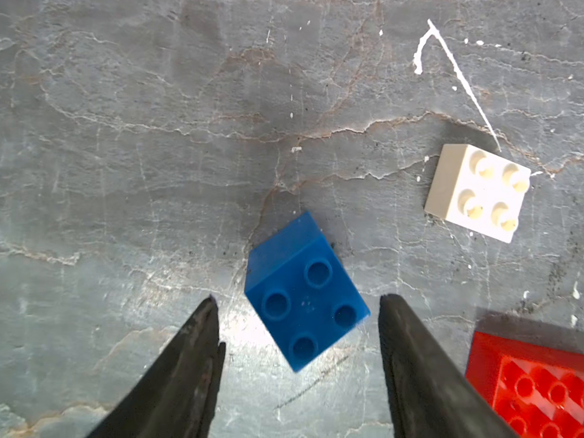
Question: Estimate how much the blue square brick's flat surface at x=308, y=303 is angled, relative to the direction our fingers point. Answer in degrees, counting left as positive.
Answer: -6

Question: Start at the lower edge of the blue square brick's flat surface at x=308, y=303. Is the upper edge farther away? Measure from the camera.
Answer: nope

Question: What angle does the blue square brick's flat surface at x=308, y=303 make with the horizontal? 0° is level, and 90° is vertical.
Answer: 3°

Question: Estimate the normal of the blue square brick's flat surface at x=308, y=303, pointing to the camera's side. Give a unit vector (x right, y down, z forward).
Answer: [0.06, 0.18, -0.98]

